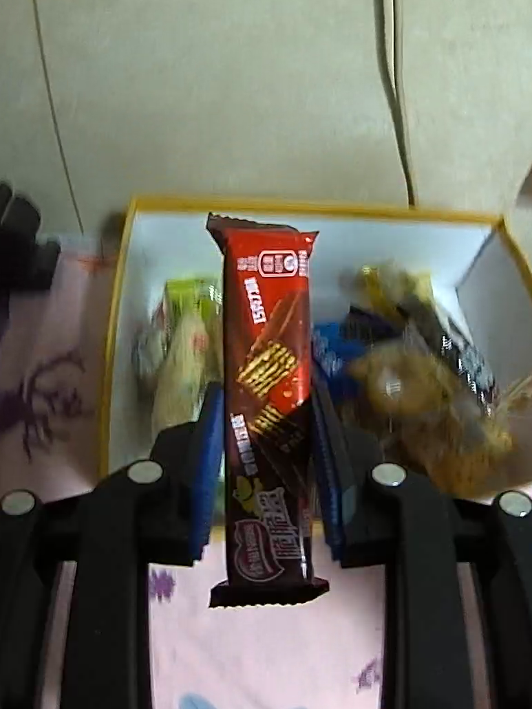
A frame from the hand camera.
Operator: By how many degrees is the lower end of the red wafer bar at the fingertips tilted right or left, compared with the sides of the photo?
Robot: 0°.
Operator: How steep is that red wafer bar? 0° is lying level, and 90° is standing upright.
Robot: 18°.
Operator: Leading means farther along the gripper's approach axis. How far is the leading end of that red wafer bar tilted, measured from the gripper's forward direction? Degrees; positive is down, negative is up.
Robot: -56
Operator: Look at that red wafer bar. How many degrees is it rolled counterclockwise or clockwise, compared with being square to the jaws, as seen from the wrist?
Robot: 0°.
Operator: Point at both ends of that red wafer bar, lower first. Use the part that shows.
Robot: (268, 607) and (268, 214)
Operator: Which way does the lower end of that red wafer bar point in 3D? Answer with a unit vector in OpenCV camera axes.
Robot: (0.00, 0.99, -0.16)
